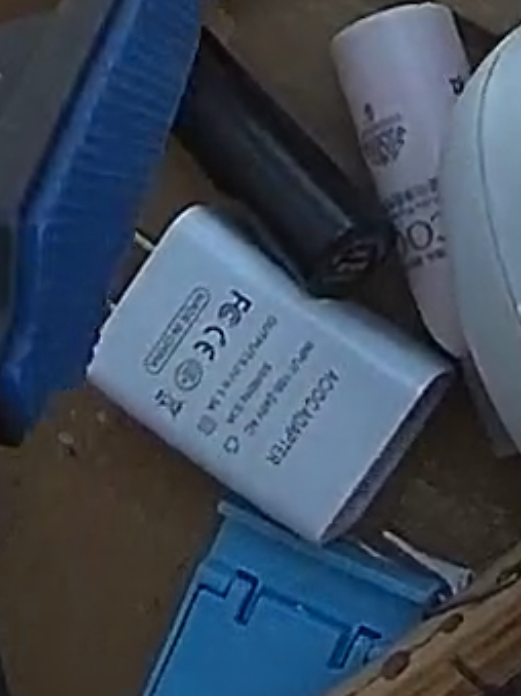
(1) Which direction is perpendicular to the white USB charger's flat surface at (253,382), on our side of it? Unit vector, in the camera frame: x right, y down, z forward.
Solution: (-0.34, 0.03, -0.94)
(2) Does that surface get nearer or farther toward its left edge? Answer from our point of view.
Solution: Farther.
